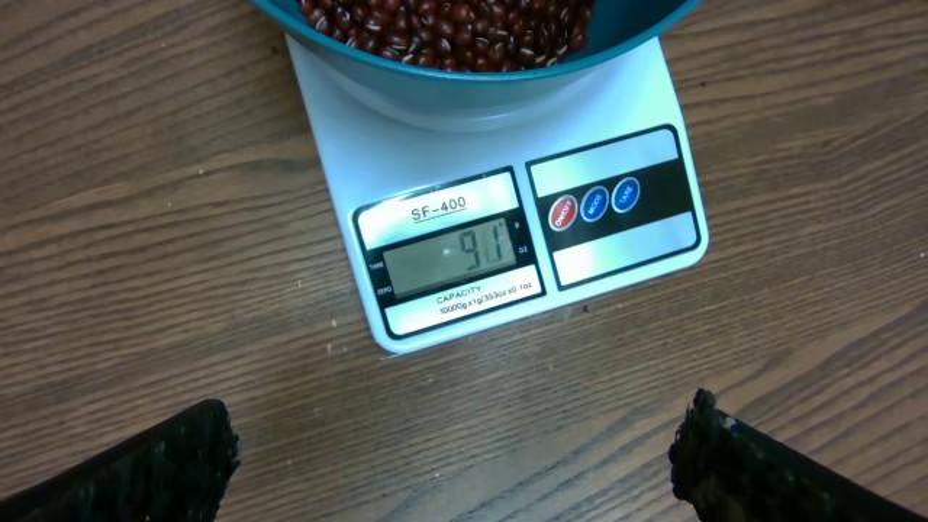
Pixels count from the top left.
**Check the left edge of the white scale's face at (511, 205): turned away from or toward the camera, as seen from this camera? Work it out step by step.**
Normal (right, down, forward): [0.11, 0.04, -0.99]
Result: toward the camera

